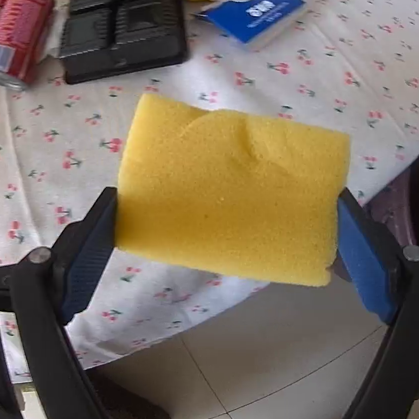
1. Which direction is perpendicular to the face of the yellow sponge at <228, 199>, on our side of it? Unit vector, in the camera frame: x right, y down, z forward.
(-0.01, 0.07, -1.00)
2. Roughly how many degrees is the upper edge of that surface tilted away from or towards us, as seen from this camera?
2 degrees towards.
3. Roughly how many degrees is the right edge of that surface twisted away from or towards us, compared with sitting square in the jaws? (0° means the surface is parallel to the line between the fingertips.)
1 degree away.
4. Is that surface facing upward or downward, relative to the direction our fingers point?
Up.
